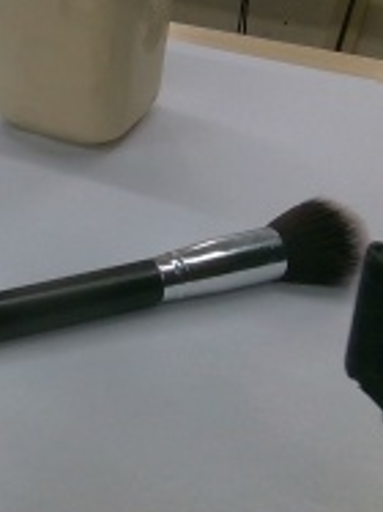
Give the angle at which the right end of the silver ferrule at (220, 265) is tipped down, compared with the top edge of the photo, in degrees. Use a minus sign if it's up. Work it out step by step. Ends: right (284, 248); left (160, 281)
Result: -15
